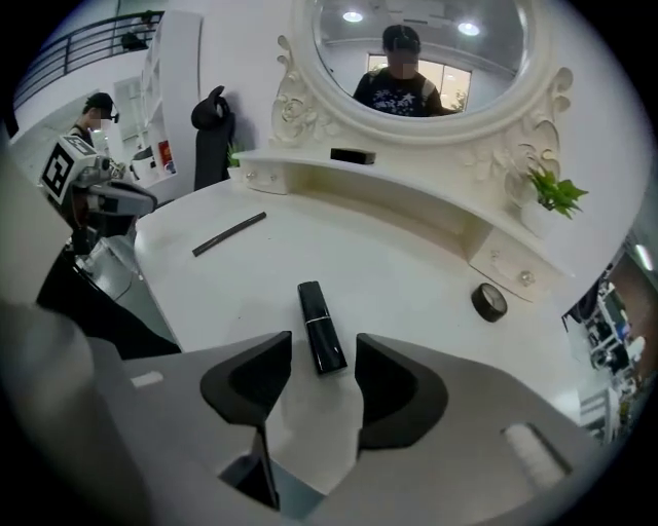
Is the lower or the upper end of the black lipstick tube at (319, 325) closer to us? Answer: Lower.
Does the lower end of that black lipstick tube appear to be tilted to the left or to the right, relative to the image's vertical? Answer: Right.
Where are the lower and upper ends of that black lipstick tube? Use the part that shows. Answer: (333, 372) and (308, 282)
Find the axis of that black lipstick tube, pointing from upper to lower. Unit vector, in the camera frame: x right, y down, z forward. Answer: (0.29, 0.73, -0.62)
